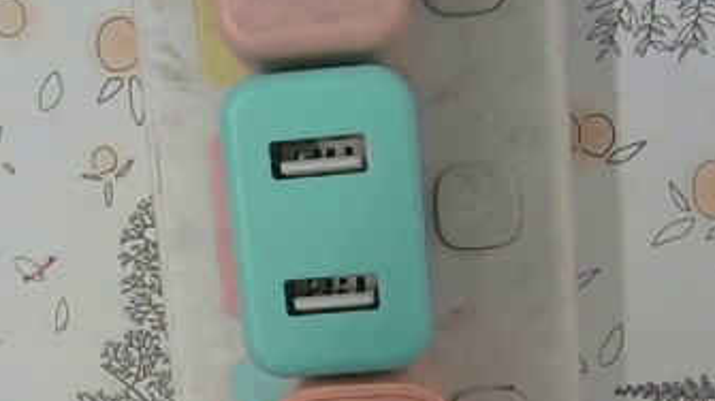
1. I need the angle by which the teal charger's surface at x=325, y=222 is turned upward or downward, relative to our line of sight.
Up by 1 degree.
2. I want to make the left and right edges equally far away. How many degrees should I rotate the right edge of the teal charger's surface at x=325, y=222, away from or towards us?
Turn it away from us by 4 degrees.
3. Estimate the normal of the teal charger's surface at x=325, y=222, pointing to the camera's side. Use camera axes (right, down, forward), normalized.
[-0.03, -0.04, -1.00]
